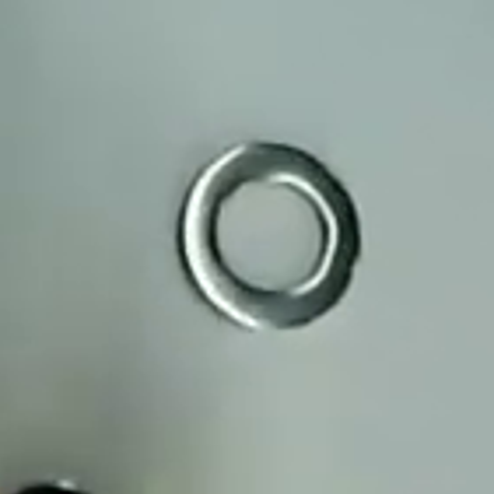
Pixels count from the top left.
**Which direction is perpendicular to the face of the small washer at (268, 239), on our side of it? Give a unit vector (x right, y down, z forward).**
(0.22, -0.22, -0.95)

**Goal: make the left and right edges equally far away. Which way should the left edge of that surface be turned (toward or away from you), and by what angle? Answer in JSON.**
{"turn": "away", "degrees": 15}

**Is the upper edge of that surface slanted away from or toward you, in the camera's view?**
Away

